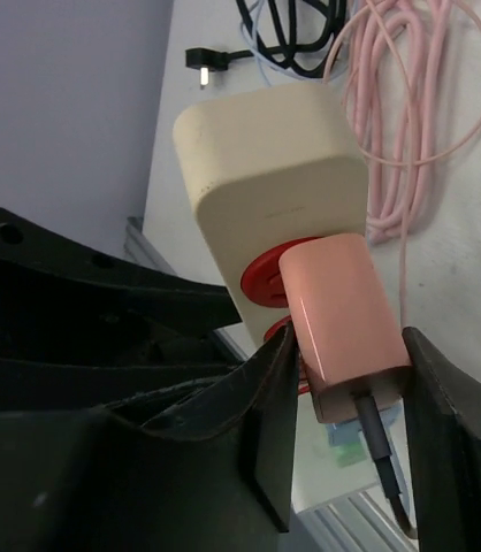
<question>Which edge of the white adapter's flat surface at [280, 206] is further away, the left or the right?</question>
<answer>right</answer>
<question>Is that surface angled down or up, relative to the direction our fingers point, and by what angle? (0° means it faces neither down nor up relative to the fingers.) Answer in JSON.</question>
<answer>{"direction": "down", "degrees": 12}</answer>
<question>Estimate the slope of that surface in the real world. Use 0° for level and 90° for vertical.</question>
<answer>76°</answer>
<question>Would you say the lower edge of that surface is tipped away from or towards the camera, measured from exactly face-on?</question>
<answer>away</answer>
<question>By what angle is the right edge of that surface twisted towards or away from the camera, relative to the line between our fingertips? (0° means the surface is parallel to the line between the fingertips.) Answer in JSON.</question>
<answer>{"direction": "away", "degrees": 13}</answer>
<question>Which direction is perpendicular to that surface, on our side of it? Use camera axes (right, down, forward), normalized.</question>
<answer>x=0.09, y=0.85, z=-0.51</answer>
